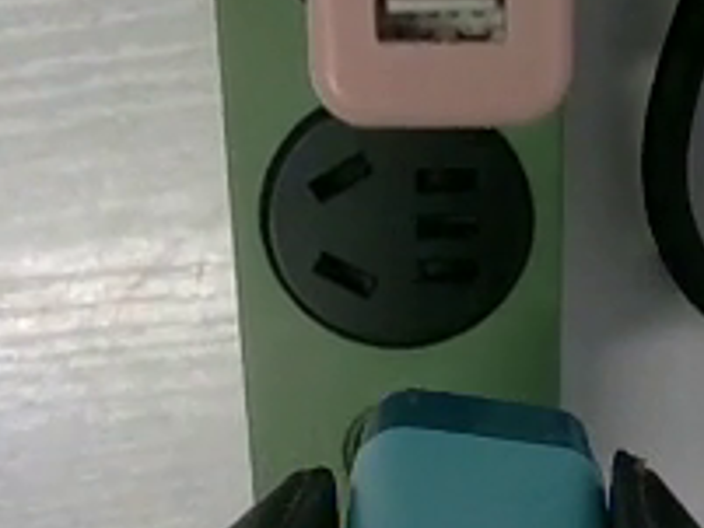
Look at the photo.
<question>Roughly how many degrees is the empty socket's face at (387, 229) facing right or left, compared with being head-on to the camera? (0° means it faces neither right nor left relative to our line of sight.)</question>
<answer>3 deg left.</answer>
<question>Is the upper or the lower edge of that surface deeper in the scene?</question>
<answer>Lower.</answer>
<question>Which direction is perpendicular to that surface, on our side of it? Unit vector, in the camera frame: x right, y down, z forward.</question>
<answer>[-0.07, 0.35, -0.93]</answer>
